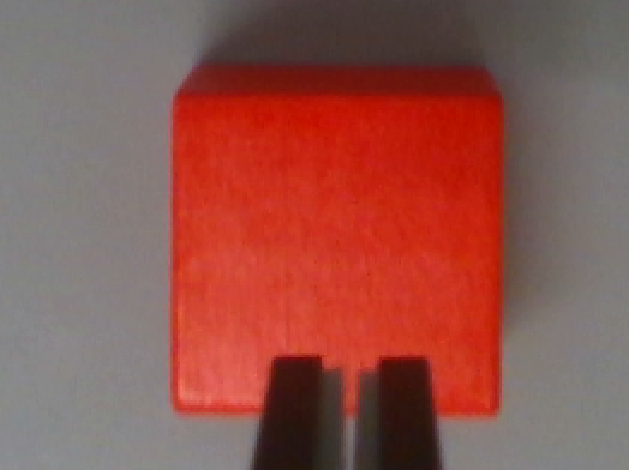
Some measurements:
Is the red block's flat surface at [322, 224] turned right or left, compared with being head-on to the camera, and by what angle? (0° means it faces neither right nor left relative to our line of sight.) Left by 2°
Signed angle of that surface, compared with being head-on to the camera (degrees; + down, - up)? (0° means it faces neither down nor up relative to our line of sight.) 15
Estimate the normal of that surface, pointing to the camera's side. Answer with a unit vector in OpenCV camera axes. x=-0.05, y=0.27, z=-0.96
